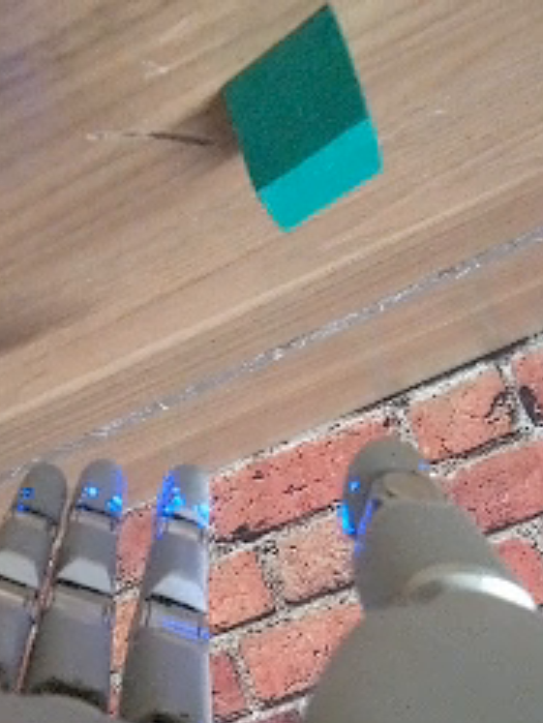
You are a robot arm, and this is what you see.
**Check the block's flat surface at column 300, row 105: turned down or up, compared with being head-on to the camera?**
Up

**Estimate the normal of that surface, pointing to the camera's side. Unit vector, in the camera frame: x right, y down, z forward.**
(-0.17, -0.14, -0.98)

